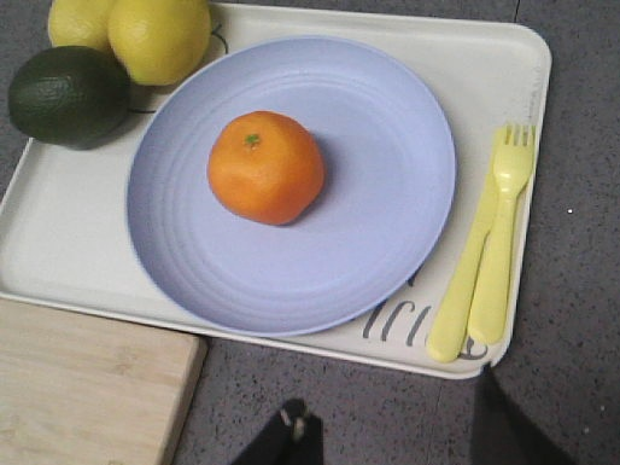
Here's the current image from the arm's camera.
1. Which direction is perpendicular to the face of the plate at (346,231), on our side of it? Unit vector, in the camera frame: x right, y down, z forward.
[-0.25, -0.39, -0.89]
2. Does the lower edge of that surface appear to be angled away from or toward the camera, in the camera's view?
toward
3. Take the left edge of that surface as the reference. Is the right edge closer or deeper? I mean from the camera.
closer
